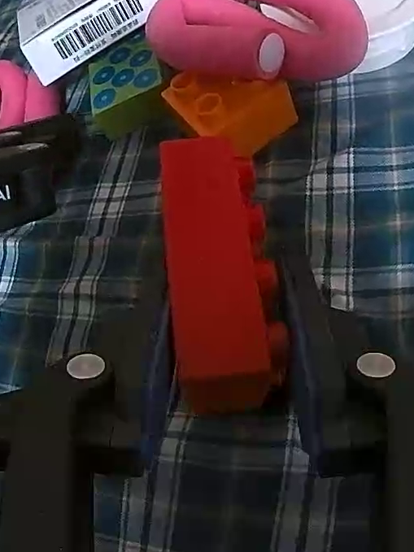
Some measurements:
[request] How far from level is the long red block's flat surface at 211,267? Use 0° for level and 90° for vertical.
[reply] 14 degrees
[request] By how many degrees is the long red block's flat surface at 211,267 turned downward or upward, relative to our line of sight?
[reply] up by 30 degrees
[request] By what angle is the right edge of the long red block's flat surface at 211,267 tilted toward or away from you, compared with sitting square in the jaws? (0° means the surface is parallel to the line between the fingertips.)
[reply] toward by 4 degrees
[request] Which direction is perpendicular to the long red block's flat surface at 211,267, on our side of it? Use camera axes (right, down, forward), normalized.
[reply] x=-0.11, y=-0.47, z=-0.87
